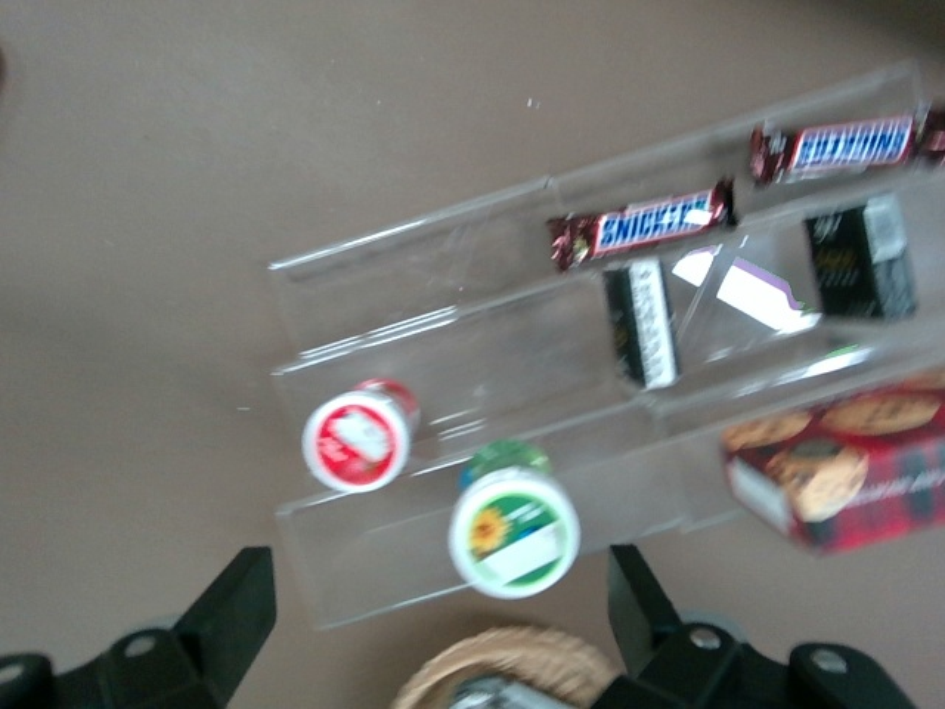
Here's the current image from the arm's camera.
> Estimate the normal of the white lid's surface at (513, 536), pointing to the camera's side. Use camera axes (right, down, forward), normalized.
(-0.02, 0.05, -1.00)
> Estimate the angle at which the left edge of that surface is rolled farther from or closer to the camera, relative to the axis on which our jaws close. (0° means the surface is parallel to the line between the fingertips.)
0 degrees
